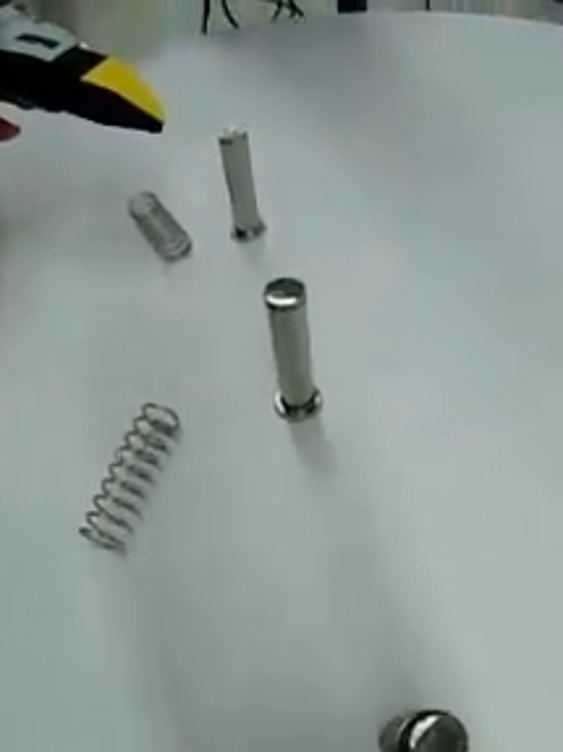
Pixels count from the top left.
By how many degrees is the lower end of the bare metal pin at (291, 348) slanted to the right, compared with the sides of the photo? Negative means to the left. 7
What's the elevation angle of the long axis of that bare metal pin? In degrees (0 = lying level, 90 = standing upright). 90 degrees
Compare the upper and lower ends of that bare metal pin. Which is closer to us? the upper end
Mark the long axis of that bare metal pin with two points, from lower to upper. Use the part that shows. (300, 419) and (282, 278)
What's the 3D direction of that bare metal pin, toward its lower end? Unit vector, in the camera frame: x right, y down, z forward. [0.10, 0.60, 0.79]
